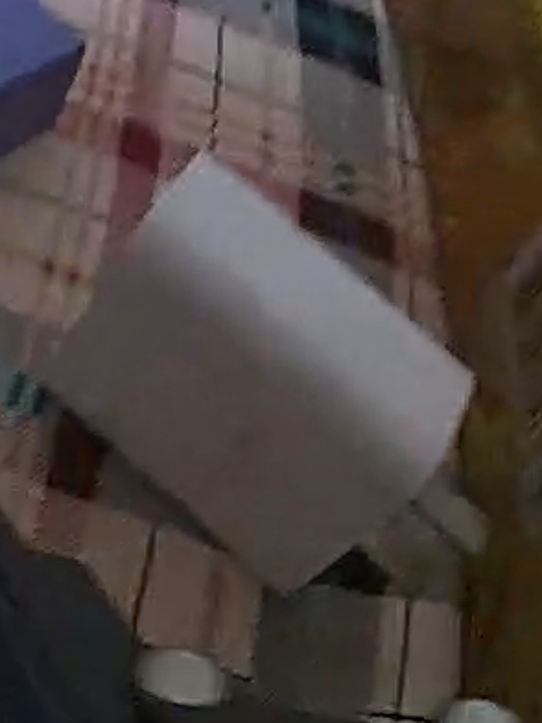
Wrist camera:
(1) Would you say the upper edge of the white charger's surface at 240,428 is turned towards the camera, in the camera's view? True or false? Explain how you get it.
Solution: Normal (right, down, forward): x=-0.40, y=0.57, z=-0.72
Result: true
